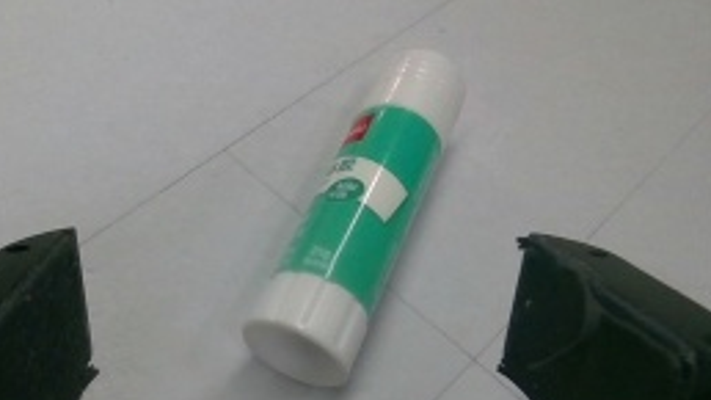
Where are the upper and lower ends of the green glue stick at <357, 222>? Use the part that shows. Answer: <432, 50> and <289, 376>
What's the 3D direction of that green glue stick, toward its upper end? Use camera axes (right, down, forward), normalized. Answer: x=0.31, y=-0.70, z=0.64
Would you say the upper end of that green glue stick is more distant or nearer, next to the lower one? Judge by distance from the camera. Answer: More distant
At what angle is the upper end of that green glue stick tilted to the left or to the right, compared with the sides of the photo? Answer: 24 deg to the right
